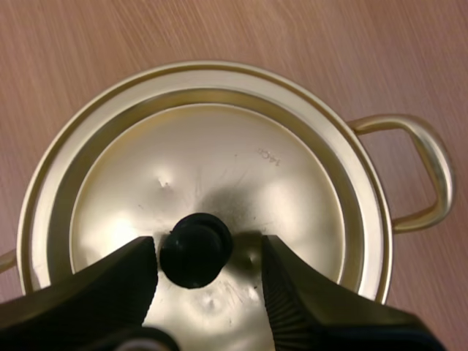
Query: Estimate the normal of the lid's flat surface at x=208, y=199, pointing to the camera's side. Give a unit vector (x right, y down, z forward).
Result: [-0.06, -0.08, -1.00]
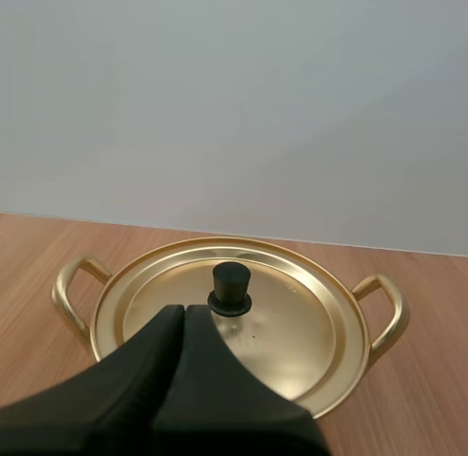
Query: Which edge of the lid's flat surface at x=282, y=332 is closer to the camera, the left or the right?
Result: the left edge
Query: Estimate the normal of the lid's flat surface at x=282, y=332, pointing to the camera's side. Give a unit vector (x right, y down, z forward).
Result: [0.12, -0.88, -0.46]
